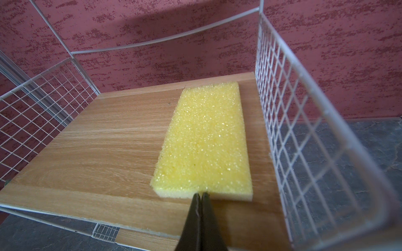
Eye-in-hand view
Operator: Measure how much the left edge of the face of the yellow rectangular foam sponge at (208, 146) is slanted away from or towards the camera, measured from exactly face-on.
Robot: away from the camera by 12°
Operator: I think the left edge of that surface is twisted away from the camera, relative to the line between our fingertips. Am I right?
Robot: yep
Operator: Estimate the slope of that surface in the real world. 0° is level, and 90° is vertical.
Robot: 2°
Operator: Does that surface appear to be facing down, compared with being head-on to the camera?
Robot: nope
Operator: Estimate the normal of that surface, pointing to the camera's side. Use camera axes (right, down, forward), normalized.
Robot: (-0.22, -0.65, -0.72)
